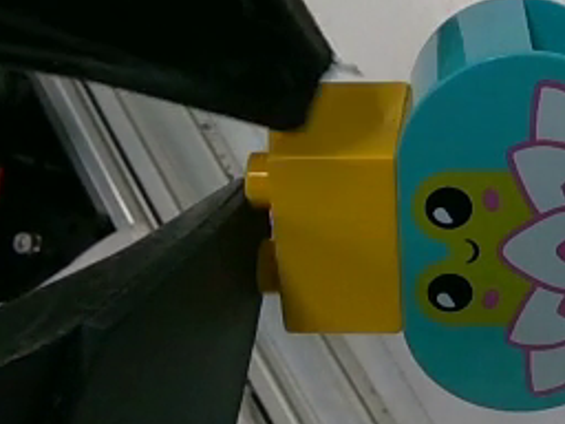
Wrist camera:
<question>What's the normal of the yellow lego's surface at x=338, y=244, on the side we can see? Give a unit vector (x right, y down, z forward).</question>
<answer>x=-0.20, y=0.50, z=-0.84</answer>
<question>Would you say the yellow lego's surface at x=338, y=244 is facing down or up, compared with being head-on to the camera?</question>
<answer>Down.</answer>
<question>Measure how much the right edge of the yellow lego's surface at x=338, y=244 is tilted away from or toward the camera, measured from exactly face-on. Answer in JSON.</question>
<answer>{"direction": "toward", "degrees": 10}</answer>
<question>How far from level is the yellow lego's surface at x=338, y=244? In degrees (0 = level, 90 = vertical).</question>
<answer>40°.</answer>
